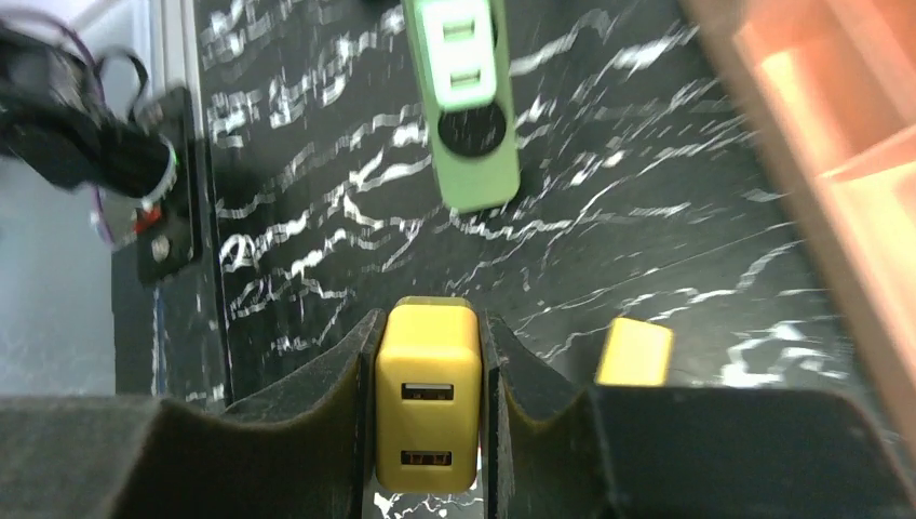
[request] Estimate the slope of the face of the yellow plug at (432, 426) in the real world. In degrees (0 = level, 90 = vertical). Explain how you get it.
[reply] Normal (right, down, forward): [0.01, 0.25, -0.97]
Up: [-0.39, -0.25, -0.88]
Result: 38°
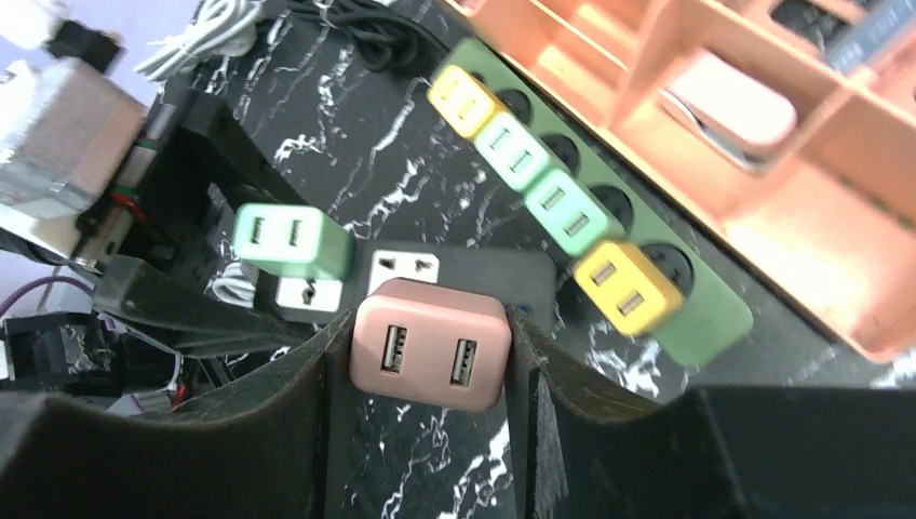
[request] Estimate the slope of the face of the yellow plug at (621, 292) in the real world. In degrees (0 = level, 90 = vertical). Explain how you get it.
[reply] Normal (right, down, forward): [-0.55, -0.05, -0.83]
Up: [-0.50, -0.07, -0.86]
Result: 3°
